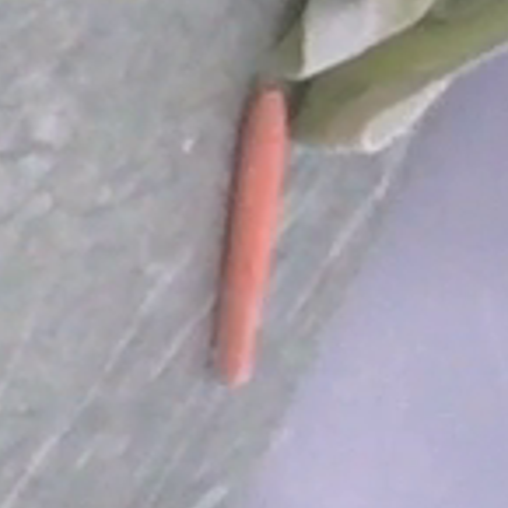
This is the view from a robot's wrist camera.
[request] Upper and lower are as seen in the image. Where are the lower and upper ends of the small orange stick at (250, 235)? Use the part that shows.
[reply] (229, 383) and (273, 82)
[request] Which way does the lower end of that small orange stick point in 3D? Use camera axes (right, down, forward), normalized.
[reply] x=-0.06, y=0.67, z=0.74
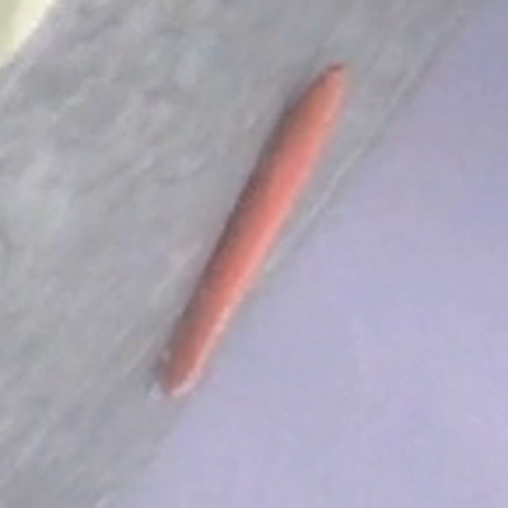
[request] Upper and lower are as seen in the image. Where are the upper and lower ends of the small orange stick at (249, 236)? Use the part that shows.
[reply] (340, 64) and (166, 394)
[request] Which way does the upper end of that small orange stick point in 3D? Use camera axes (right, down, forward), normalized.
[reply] x=0.26, y=-0.65, z=-0.71
